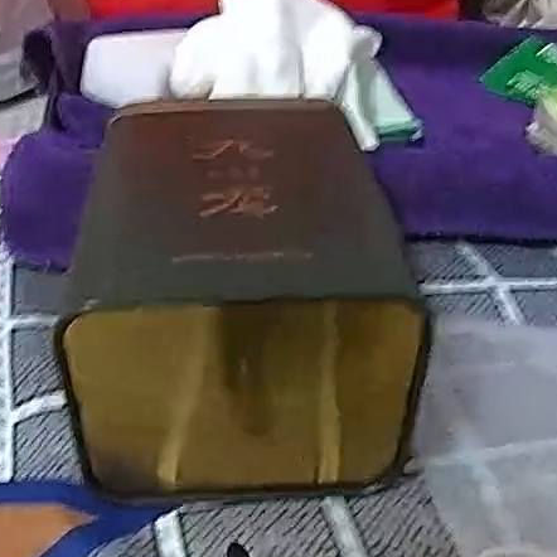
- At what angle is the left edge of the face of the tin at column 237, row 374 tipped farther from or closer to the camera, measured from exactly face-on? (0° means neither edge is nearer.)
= closer by 3°
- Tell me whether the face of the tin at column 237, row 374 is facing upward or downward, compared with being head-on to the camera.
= down
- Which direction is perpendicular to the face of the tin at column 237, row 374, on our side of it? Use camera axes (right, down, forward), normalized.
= (0.08, 0.56, -0.83)
